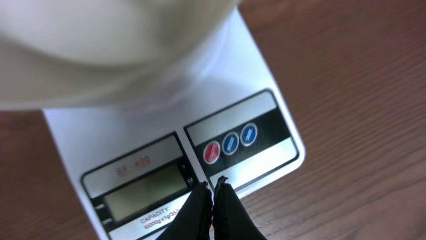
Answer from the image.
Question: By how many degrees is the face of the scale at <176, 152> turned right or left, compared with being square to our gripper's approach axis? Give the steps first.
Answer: Normal (right, down, forward): x=0.11, y=-0.06, z=-0.99
Fingers: x=0.01, y=-0.44, z=0.90
Result: right by 8°

